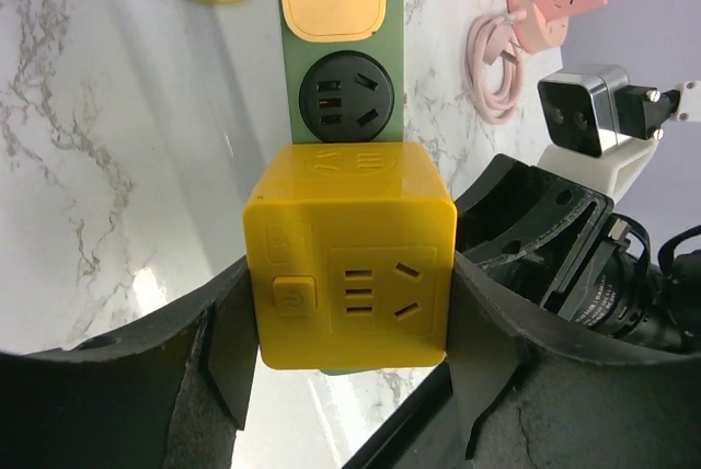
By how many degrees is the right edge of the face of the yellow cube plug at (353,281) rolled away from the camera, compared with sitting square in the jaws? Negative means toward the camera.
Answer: -1
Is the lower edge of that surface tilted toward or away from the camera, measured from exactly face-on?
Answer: Away from the camera.
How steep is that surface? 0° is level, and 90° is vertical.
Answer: 47 deg.
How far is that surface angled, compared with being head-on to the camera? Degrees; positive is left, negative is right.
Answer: 1
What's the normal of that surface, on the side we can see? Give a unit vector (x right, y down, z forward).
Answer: (-0.03, 0.31, -0.95)
